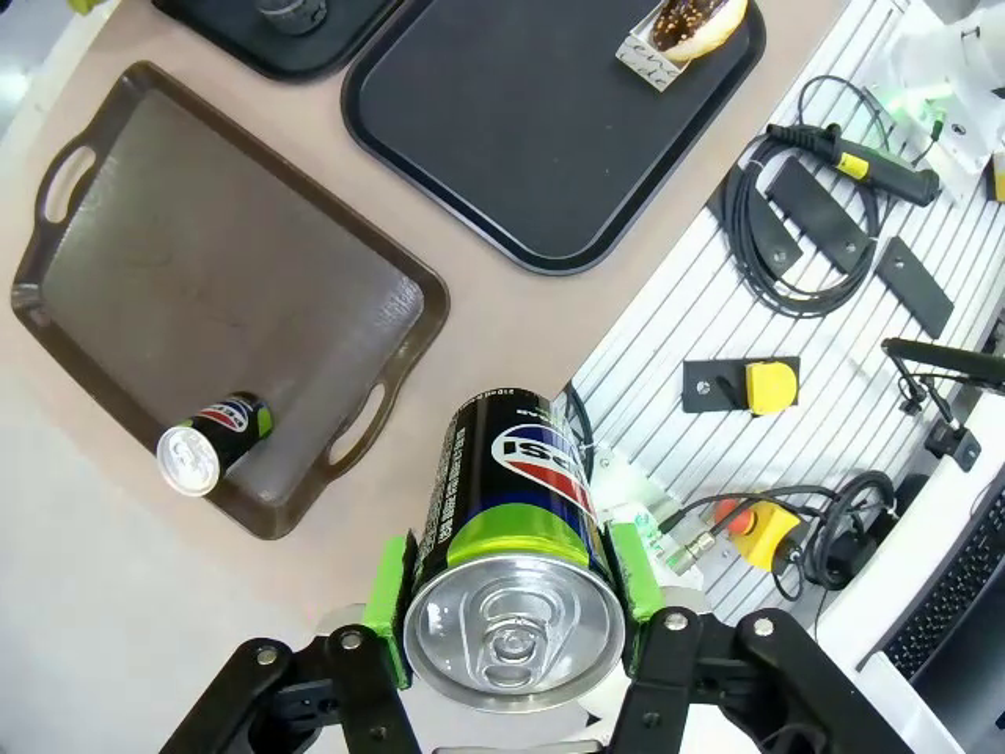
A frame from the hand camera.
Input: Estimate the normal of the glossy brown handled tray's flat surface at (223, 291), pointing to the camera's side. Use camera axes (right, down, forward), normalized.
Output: (0.04, 0.18, -0.98)
